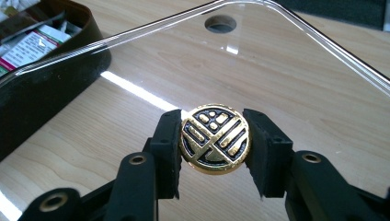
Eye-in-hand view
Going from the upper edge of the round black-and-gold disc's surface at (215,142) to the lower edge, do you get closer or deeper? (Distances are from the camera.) Closer.
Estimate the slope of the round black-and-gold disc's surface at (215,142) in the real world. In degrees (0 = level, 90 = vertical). 4°.
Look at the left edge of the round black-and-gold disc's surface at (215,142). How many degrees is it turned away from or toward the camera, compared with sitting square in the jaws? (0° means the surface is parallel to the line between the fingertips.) 6° away from the camera.
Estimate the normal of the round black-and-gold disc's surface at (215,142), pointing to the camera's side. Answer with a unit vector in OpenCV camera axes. (-0.09, -0.50, -0.86)
